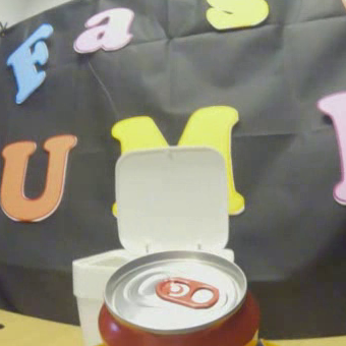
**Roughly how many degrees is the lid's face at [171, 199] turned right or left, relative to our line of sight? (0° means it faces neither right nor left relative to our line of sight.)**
left by 14 degrees

